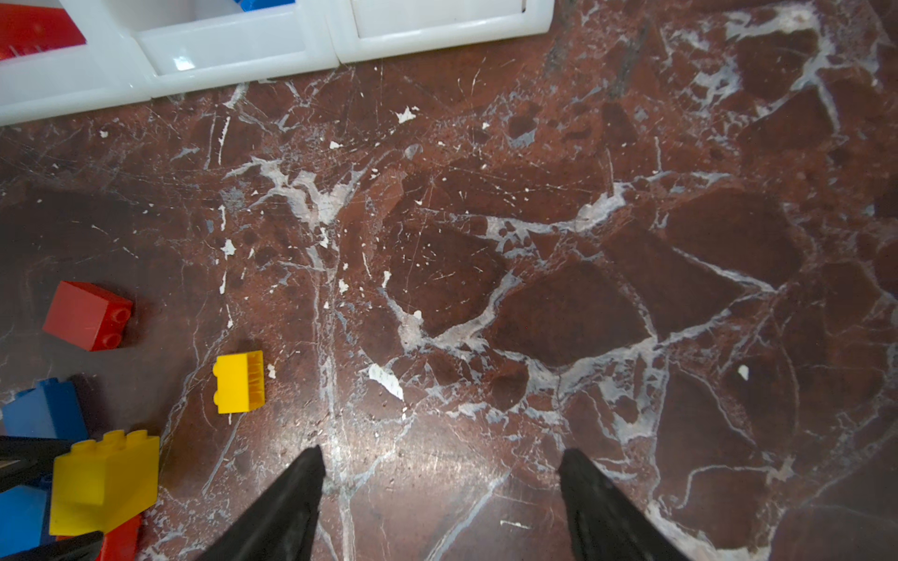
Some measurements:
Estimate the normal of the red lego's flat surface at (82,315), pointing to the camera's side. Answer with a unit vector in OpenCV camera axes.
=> [-0.06, -0.09, -0.99]
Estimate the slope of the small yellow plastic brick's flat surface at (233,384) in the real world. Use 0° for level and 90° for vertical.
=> 0°
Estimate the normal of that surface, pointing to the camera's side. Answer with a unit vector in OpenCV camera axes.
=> [-0.06, -0.09, -0.99]
